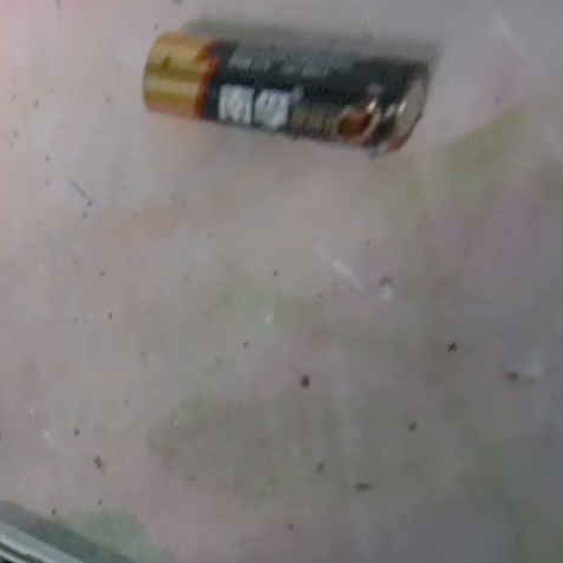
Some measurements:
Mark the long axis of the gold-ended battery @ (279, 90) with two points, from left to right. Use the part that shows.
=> (145, 72) and (423, 109)
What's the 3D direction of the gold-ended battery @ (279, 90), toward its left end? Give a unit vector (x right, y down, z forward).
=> (-0.88, -0.28, 0.40)
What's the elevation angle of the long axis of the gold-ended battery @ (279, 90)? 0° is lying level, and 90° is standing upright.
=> 0 degrees
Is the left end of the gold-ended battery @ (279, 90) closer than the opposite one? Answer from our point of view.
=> no
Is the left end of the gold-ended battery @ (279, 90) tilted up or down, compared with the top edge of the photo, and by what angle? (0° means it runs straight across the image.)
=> up by 8 degrees
